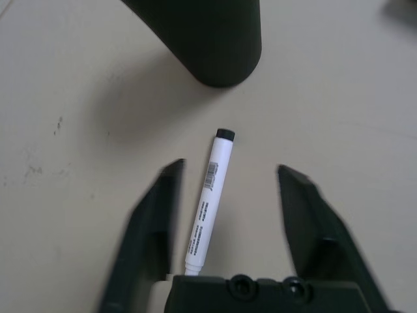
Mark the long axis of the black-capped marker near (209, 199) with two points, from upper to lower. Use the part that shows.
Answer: (227, 129) and (190, 275)
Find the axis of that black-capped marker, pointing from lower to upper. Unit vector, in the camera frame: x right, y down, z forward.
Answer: (0.24, -0.97, 0.09)
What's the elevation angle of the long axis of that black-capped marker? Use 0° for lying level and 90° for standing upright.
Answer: 1 degree
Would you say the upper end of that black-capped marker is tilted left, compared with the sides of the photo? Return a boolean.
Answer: False
